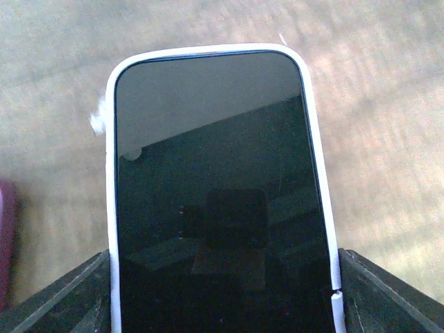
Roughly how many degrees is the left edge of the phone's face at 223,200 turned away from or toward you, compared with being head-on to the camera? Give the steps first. Normal (right, down, forward): x=0.00, y=-0.18, z=-0.98
Result: 0°.
